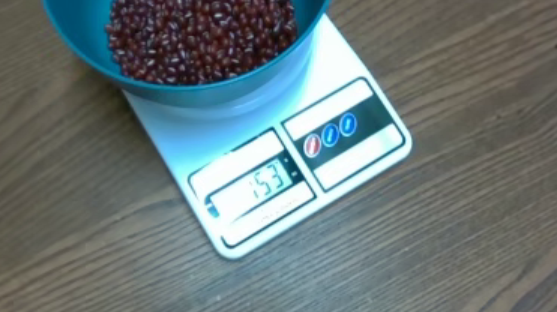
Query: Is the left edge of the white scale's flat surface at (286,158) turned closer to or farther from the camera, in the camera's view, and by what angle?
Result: 8° closer
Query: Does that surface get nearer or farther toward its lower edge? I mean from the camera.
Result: Nearer
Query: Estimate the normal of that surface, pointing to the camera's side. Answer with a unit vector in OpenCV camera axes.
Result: [0.11, -0.23, -0.97]
